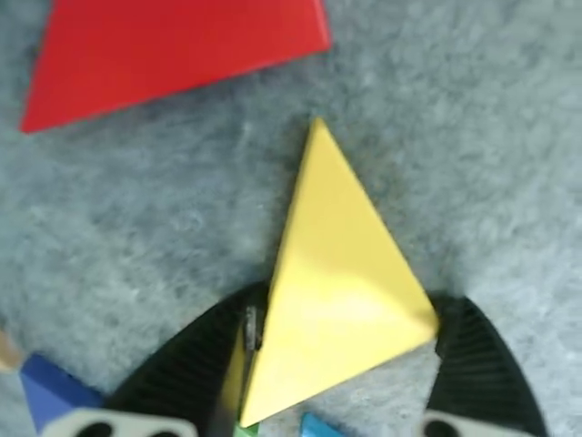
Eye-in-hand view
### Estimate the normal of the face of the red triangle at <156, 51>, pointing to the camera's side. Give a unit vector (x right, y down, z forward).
(-0.03, 0.47, -0.88)

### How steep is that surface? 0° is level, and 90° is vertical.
2°

